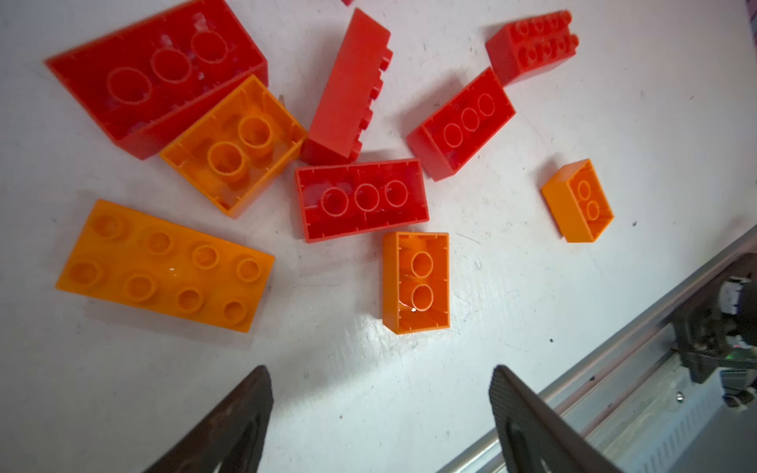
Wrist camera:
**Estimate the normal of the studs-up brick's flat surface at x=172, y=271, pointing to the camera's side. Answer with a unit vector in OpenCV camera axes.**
x=0.37, y=-0.04, z=-0.93

